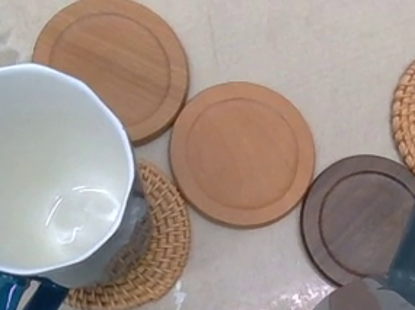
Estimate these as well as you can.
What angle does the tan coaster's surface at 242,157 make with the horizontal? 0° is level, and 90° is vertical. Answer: 1°
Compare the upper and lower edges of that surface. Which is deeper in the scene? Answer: upper
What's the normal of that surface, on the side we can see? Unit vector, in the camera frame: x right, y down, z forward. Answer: [-0.03, -0.33, -0.95]
